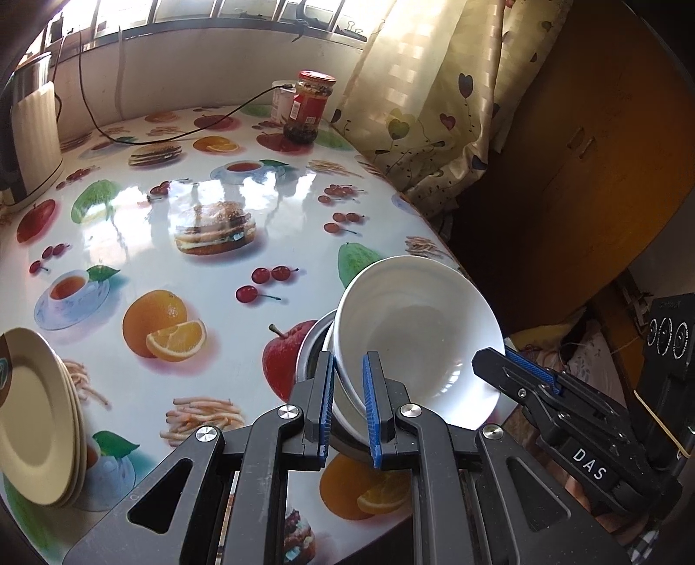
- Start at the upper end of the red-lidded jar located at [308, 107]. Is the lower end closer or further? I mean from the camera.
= further
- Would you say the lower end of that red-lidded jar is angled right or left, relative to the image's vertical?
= left
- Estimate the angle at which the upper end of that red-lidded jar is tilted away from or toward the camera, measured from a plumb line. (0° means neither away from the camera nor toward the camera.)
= away by 2°
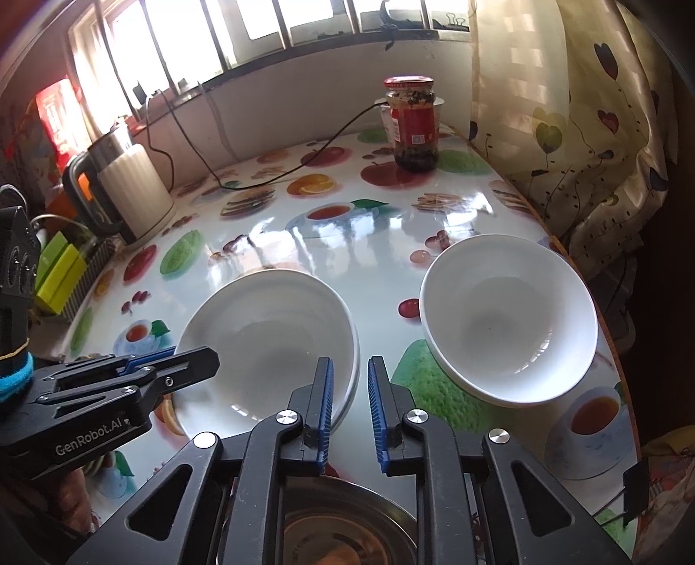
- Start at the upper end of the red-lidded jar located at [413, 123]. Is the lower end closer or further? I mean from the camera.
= further
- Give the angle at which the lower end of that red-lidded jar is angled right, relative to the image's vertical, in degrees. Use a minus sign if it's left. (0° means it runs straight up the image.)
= 6
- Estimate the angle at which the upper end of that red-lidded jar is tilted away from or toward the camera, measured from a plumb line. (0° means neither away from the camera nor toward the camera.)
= away by 2°
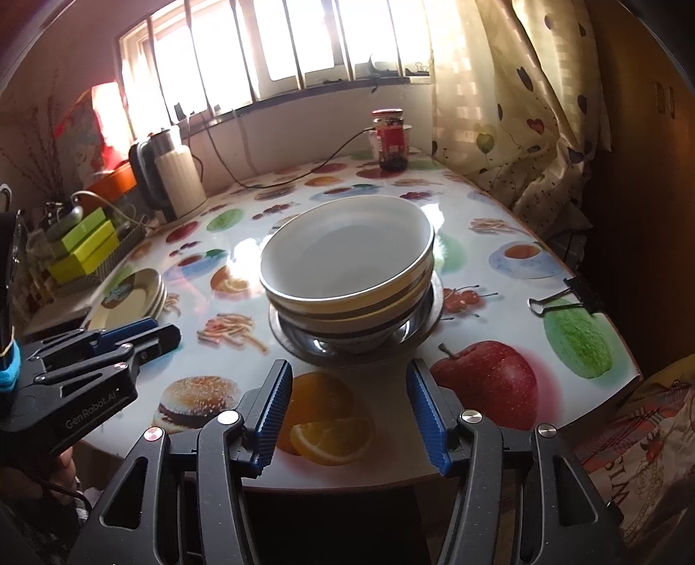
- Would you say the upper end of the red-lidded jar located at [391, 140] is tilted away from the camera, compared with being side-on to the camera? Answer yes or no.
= no
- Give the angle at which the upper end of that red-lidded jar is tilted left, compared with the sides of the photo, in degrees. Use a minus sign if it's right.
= 8
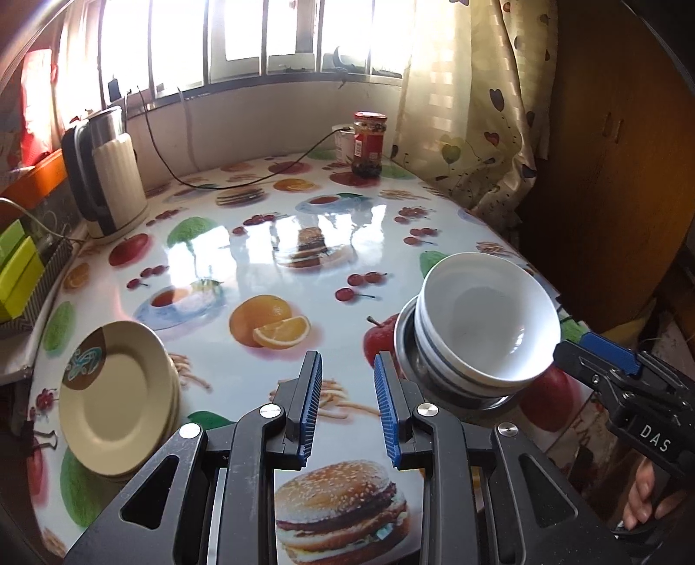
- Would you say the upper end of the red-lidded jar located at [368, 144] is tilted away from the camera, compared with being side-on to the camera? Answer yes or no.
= no
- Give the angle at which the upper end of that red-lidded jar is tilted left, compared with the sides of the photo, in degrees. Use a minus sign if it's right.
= -5
